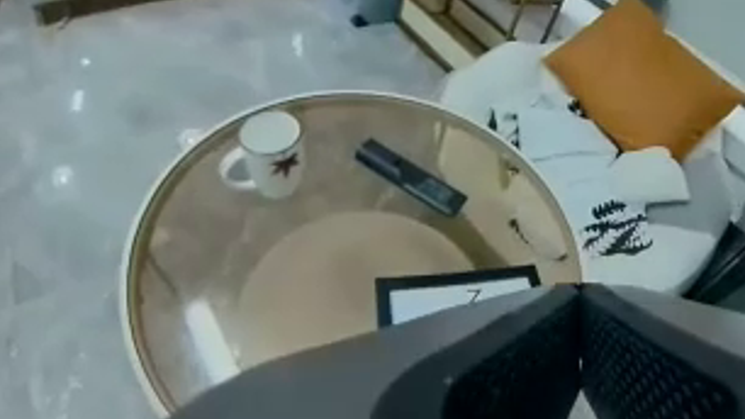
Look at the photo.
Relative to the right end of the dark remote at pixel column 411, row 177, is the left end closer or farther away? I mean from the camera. farther away
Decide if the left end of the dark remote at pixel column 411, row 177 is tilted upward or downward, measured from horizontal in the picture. upward
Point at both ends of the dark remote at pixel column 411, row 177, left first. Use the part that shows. column 360, row 144 and column 460, row 208
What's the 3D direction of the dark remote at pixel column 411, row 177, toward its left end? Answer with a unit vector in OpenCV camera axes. (-0.79, -0.54, 0.29)
